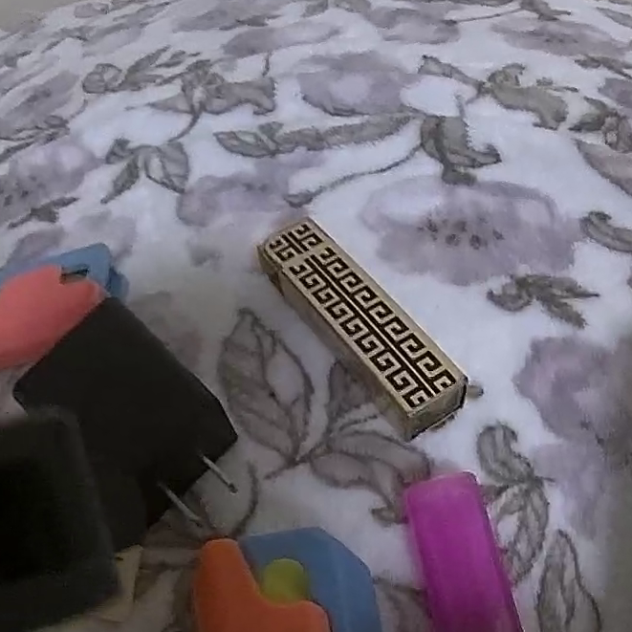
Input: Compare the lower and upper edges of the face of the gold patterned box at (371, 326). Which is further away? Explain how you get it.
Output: Normal (right, down, forward): x=-0.13, y=-0.62, z=-0.78
Result: Upper.
